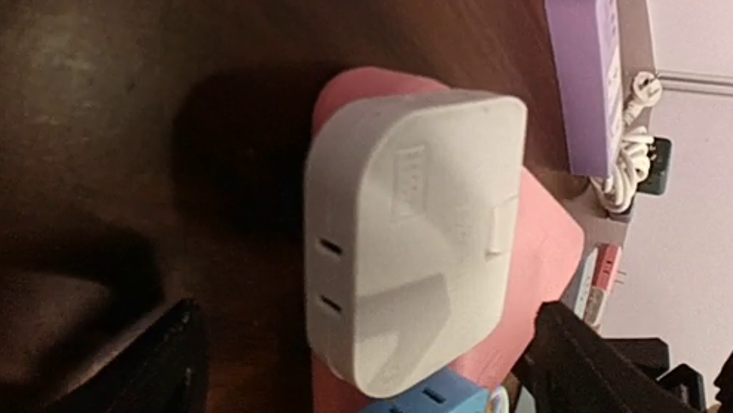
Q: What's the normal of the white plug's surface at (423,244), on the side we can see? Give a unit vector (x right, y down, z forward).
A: x=0.66, y=0.30, z=-0.69
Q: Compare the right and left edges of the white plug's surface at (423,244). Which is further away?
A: Right
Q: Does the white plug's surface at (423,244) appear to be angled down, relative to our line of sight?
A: Yes
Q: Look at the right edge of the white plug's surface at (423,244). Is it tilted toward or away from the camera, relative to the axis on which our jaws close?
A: Away
